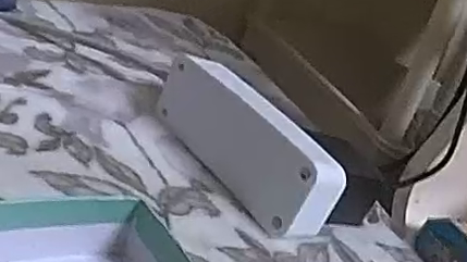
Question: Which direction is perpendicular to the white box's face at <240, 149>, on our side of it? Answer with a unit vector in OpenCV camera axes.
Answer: x=-0.65, y=-0.08, z=-0.76

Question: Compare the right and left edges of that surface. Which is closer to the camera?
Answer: Right

